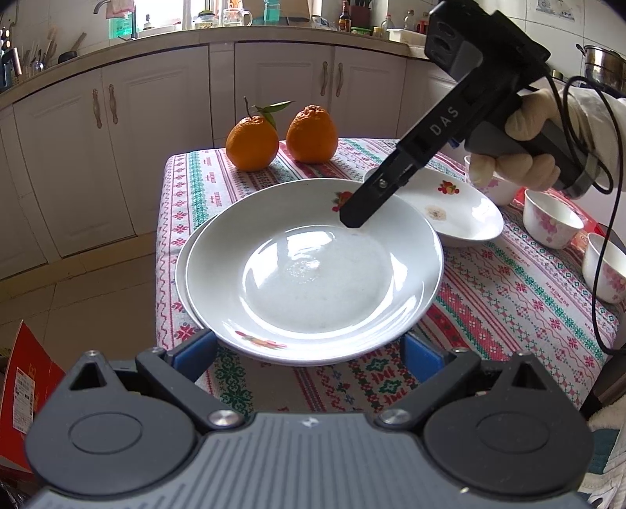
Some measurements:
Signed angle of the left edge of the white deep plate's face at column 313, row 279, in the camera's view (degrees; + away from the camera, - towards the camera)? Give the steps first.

Normal (right, down, forward): x=0.05, y=-0.67, z=-0.74
Result: -4

